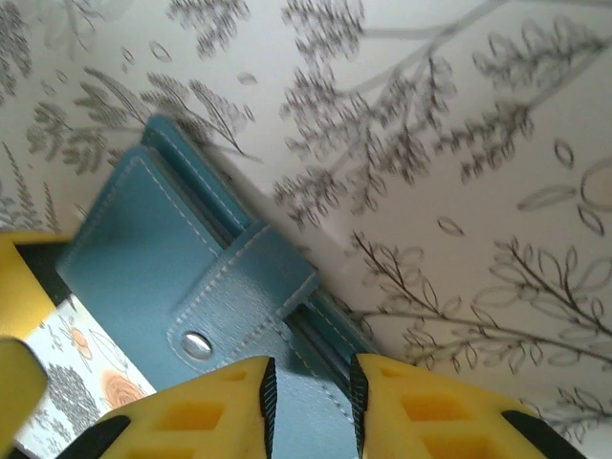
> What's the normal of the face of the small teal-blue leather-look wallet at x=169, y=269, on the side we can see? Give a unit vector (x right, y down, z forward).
(-0.40, 0.31, -0.86)
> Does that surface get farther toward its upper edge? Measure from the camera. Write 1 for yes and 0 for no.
0
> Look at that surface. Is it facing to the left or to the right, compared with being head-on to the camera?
left
